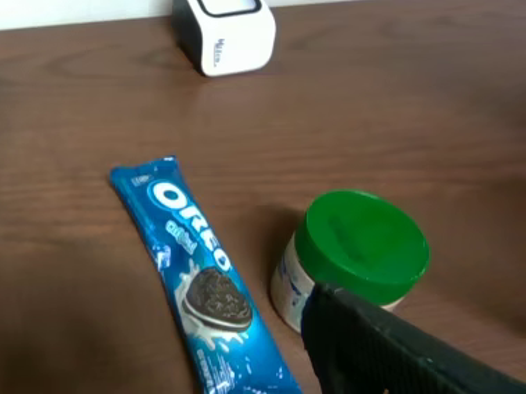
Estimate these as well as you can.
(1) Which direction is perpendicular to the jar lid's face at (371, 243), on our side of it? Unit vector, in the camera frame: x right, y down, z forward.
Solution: [0.23, -0.63, -0.74]
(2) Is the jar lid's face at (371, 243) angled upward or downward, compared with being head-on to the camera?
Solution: Upward.
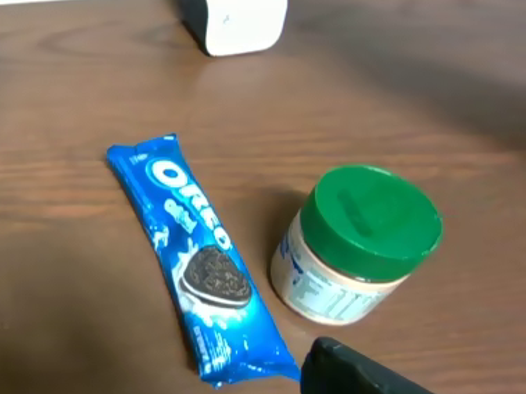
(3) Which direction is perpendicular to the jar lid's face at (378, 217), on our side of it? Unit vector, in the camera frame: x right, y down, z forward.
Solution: [0.26, -0.63, -0.74]
